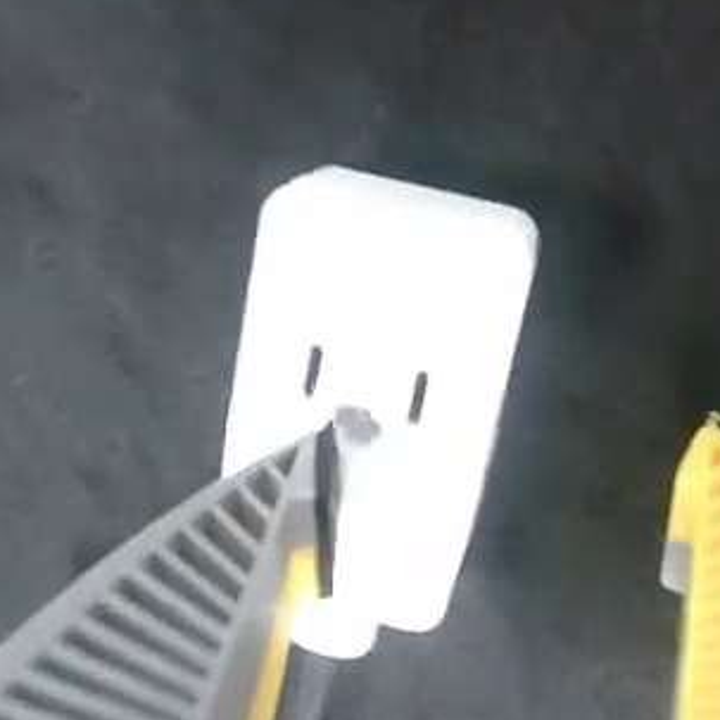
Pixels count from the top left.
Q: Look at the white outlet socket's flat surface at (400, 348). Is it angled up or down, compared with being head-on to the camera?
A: Down
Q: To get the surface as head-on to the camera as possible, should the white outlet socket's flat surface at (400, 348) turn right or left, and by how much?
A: Turn it right by 9°
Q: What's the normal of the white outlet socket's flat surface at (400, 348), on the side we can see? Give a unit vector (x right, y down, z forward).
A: x=-0.19, y=0.25, z=-0.95
